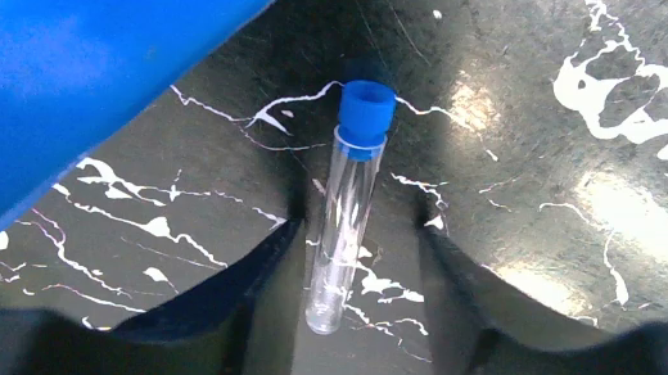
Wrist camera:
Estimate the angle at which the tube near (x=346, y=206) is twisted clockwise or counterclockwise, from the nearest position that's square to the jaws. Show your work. Ends: upper (x=371, y=81); lower (x=321, y=334)
Axis, lower to upper (right, down, forward): [0.12, -0.71, -0.70]
Fingers: [0.05, -0.78, 0.62]
Result: clockwise by 9°
